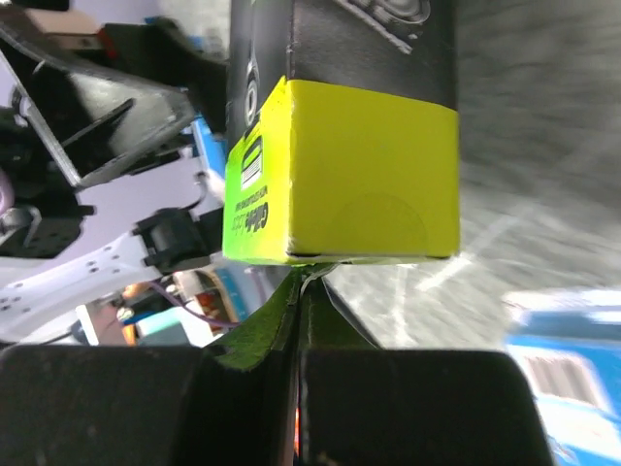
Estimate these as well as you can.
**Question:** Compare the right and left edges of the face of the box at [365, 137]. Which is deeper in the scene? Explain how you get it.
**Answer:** Normal (right, down, forward): [0.17, -0.04, -0.98]
Result: right

